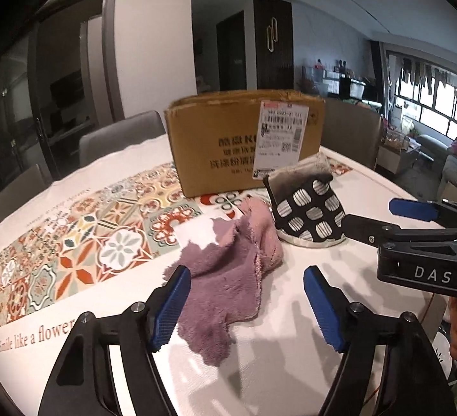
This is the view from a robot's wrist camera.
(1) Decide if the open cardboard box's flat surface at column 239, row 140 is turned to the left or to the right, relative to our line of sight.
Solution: Right
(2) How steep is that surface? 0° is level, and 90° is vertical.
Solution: 88°
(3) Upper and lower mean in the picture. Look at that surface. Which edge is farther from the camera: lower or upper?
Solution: Lower
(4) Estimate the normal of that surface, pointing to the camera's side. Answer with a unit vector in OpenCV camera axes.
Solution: [0.12, 0.62, -0.77]
